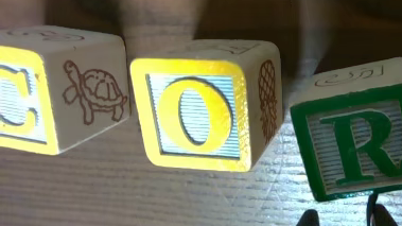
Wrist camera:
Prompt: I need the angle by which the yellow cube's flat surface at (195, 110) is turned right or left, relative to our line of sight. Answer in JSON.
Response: {"direction": "left", "degrees": 28}

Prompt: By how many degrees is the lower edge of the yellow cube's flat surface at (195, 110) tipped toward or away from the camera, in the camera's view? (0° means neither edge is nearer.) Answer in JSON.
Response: {"direction": "away", "degrees": 20}

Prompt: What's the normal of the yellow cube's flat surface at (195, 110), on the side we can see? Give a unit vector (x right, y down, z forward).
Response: [-0.44, 0.31, -0.84]

